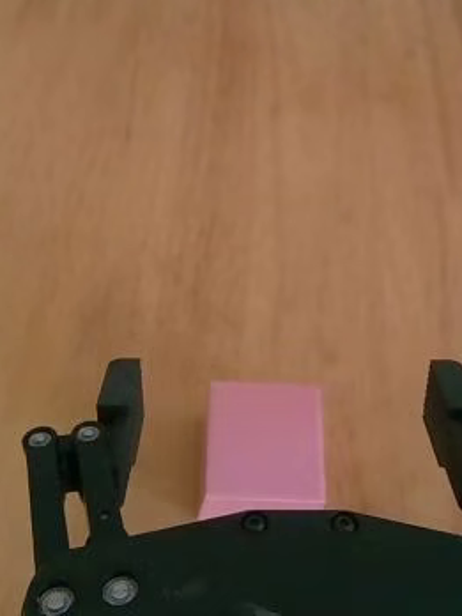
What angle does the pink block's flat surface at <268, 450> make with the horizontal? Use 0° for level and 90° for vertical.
1 degree
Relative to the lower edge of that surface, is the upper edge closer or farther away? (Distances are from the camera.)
Farther away
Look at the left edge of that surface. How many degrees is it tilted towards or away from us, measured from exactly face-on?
Towards by 9 degrees
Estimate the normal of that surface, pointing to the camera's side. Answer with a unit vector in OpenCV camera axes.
[0.10, -0.40, -0.91]
